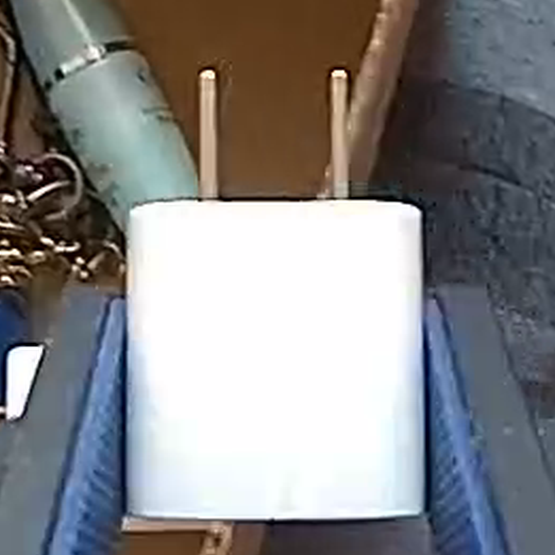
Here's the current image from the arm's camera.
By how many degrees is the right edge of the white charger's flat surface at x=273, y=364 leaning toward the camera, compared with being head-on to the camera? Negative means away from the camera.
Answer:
0
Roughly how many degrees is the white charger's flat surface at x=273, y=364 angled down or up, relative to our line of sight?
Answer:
4 degrees up
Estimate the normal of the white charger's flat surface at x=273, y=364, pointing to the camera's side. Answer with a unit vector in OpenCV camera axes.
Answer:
(0.01, -0.14, -0.99)
